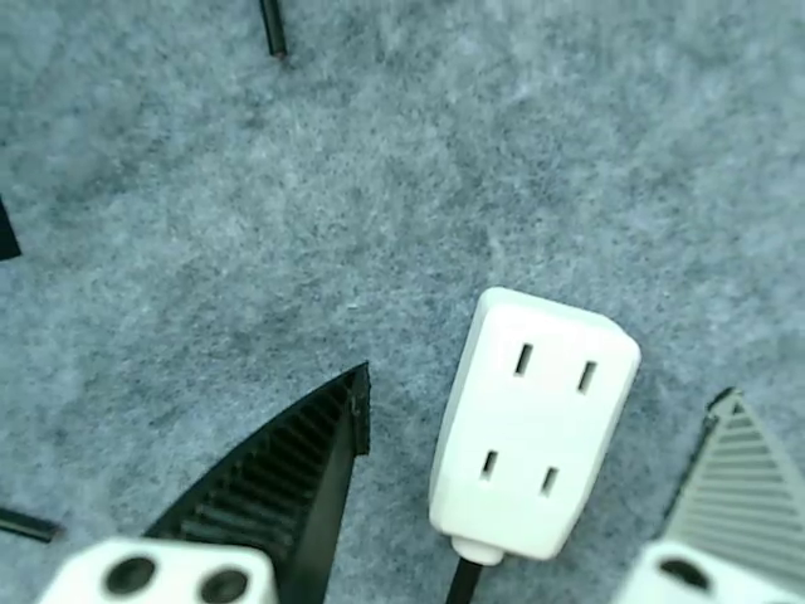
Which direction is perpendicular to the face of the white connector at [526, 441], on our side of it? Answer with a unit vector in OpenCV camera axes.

(-0.07, 0.19, -0.98)

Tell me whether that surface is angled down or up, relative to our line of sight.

Down

